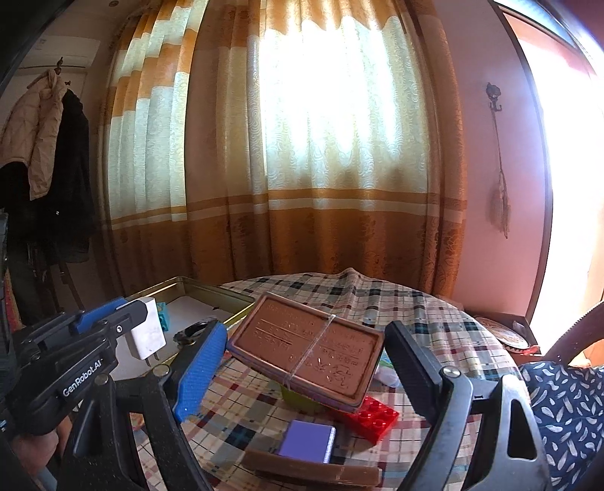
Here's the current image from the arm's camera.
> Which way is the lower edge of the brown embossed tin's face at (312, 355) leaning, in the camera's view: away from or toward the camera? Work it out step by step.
Normal (right, down, forward): x=-0.07, y=-0.77, z=-0.63
Result: Toward the camera
